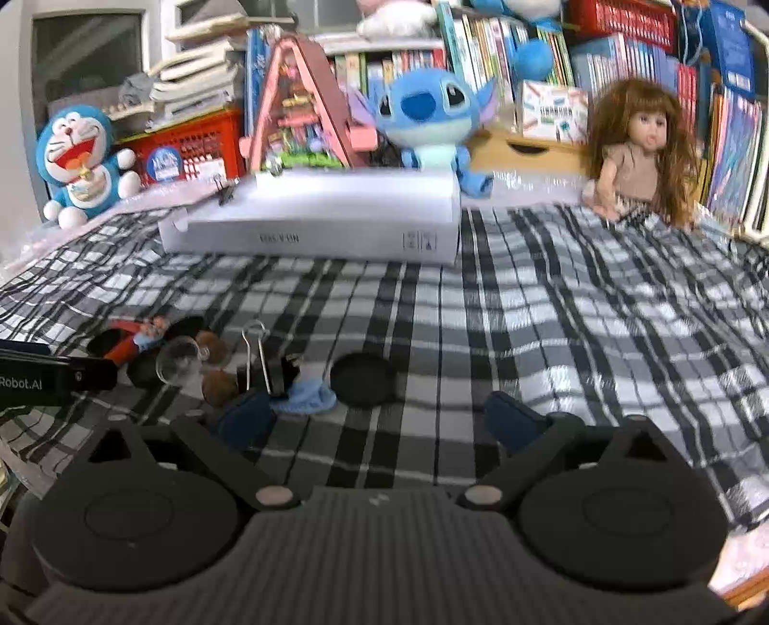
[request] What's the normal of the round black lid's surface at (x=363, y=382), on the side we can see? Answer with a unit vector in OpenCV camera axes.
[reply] x=0.03, y=-0.77, z=-0.63
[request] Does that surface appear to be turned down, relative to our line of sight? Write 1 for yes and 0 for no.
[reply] 0
